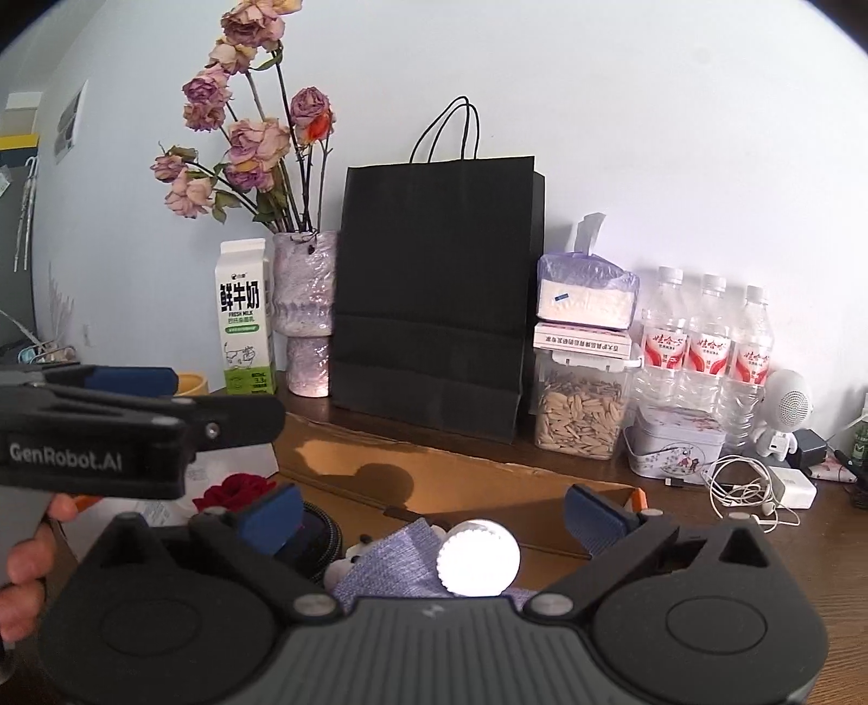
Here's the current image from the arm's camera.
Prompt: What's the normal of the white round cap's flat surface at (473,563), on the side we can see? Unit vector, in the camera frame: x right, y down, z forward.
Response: [-0.10, -0.29, -0.95]

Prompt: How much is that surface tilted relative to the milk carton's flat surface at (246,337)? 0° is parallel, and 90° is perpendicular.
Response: 37 deg

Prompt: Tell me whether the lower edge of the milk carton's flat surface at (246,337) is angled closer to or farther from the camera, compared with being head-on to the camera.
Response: farther

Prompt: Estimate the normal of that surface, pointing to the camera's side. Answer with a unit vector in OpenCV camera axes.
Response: [0.27, 0.23, -0.93]

